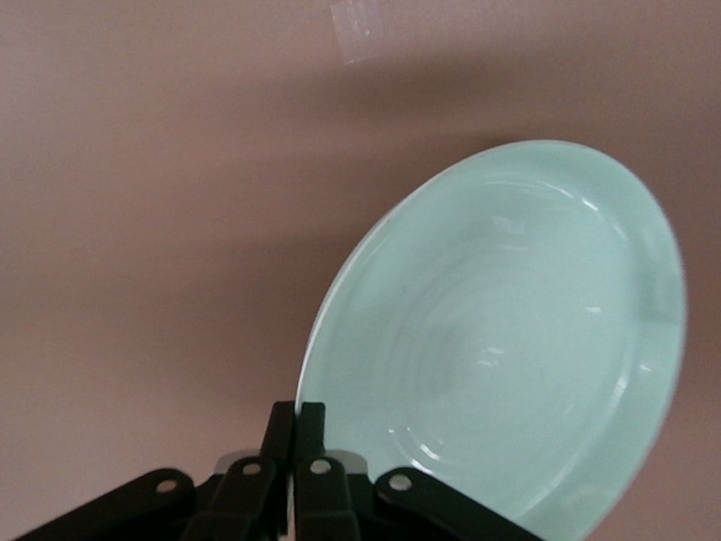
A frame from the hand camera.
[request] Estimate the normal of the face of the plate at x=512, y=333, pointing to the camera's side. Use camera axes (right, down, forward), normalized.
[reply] x=0.29, y=0.28, z=-0.92
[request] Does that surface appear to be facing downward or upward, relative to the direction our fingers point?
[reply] downward
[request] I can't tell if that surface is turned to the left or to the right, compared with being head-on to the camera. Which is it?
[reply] to the right
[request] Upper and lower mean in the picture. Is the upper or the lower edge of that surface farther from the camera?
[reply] the lower edge
